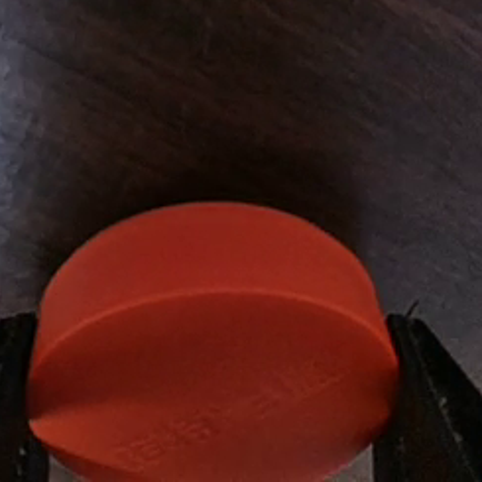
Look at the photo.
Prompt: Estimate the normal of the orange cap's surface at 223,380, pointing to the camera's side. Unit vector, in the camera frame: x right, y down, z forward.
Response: (0.13, 0.55, -0.83)

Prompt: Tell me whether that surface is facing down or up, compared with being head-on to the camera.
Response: Down.

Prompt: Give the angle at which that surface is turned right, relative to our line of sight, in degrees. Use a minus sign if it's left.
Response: 8

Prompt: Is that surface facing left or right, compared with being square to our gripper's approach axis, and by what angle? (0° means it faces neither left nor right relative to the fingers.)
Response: Right by 5 deg.

